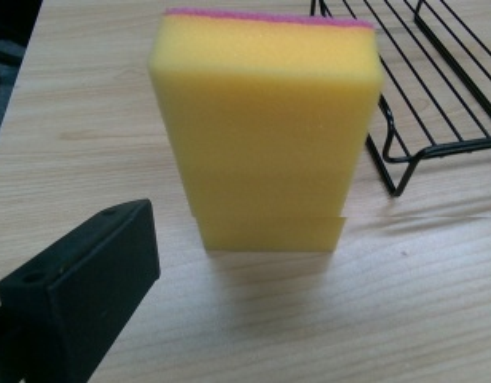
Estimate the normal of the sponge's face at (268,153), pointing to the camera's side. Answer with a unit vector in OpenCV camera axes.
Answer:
x=-0.05, y=0.80, z=-0.59
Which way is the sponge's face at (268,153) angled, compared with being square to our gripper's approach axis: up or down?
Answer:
Down
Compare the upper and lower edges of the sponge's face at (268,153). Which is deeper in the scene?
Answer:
Lower
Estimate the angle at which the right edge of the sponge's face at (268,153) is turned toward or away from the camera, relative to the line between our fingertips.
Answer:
2° away
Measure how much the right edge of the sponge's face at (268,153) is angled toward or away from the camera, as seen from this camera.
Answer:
1° toward
